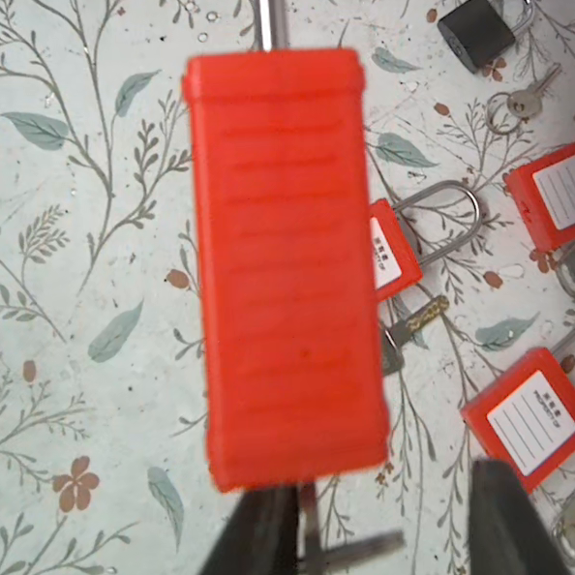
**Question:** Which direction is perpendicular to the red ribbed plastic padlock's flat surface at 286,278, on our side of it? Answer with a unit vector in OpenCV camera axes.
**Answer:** x=0.06, y=0.14, z=-0.99

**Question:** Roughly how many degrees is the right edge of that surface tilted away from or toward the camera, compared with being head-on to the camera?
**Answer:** Away by 3 degrees.

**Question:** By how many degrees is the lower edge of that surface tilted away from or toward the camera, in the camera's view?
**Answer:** Away by 8 degrees.

